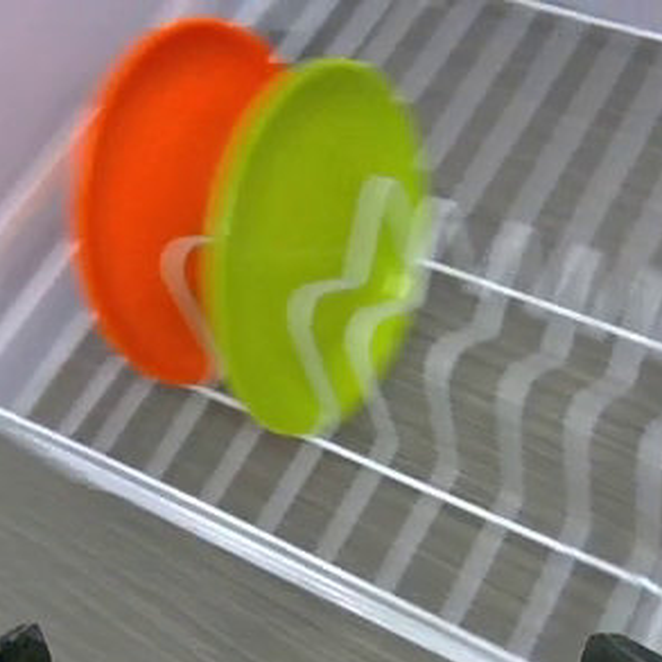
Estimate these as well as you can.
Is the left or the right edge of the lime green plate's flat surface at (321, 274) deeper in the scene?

Right

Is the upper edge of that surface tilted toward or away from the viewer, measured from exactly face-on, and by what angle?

Toward by 10°

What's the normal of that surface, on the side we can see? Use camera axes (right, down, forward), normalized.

x=0.77, y=0.15, z=-0.62

